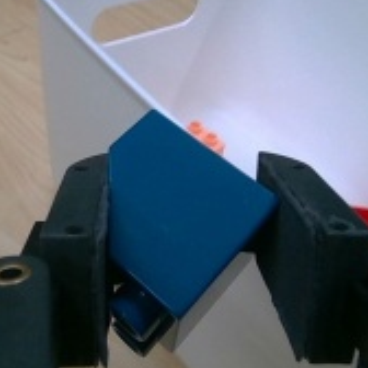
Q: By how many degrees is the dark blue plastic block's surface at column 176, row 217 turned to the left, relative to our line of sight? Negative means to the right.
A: 1
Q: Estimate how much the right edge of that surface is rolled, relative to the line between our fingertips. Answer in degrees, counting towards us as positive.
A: 4
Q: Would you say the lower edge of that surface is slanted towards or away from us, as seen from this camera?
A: towards us
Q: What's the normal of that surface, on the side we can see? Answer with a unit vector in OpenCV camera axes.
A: [0.00, -0.49, -0.87]
